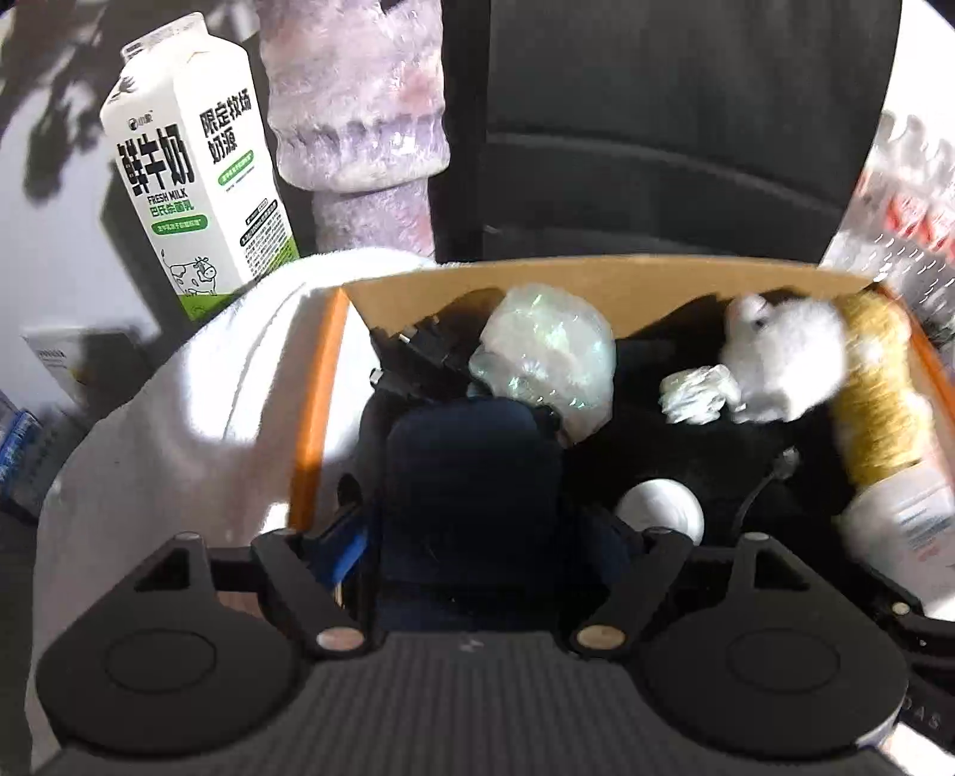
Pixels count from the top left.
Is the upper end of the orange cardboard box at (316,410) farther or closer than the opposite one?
Farther
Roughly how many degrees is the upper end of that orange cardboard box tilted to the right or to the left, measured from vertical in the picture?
Right by 10°
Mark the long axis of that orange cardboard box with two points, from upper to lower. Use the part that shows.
(340,288) and (299,532)
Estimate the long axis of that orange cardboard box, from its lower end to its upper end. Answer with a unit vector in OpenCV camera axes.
(-0.03, -0.85, 0.53)
